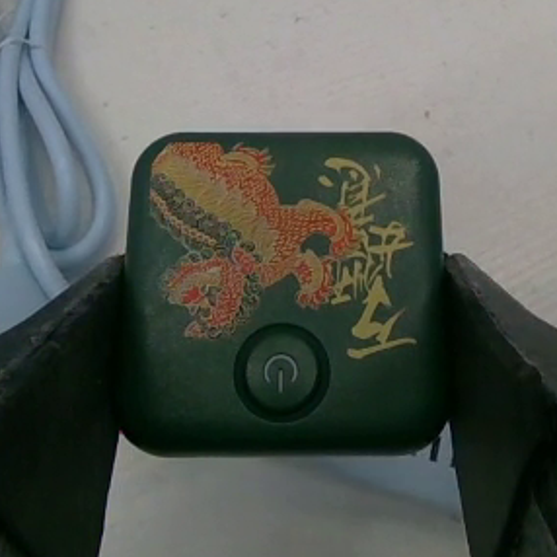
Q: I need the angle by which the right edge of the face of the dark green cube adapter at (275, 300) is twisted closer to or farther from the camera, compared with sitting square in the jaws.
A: 0 deg
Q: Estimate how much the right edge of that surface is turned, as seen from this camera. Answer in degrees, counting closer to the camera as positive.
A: 3
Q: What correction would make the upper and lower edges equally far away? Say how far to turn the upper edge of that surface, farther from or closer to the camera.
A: turn it closer to the camera by 6 deg
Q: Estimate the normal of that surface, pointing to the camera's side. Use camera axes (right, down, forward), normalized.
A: [-0.05, -0.14, -0.99]
